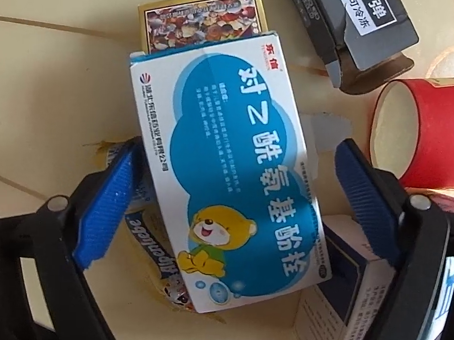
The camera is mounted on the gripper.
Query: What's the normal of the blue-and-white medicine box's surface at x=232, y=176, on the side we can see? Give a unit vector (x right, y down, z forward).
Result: x=-0.01, y=0.12, z=-0.99
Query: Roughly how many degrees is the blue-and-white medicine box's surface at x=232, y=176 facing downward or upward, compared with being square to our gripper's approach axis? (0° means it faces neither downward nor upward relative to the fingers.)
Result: 28 degrees upward.
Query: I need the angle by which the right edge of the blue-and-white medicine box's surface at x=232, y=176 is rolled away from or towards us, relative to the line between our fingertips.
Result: 1 degree away from us.
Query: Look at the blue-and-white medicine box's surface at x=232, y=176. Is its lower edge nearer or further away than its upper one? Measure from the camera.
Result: Further away.
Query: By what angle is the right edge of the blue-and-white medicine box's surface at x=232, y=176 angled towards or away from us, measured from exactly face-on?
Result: 0 degrees.
